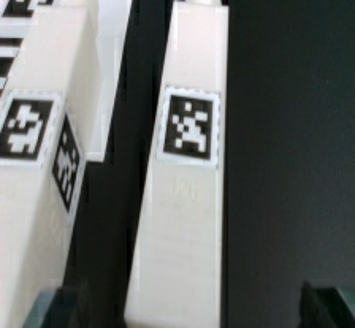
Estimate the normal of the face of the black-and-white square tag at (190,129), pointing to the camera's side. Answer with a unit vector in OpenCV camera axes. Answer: x=-0.01, y=-0.65, z=-0.76
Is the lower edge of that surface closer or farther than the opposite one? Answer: closer
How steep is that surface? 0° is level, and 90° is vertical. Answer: 2 degrees
